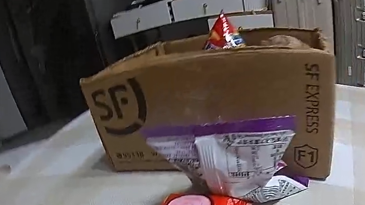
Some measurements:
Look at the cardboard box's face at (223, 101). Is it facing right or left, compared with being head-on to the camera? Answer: Left
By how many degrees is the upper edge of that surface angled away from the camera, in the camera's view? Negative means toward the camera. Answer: -22
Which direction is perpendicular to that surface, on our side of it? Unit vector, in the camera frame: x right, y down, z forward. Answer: (-0.38, 0.37, -0.85)
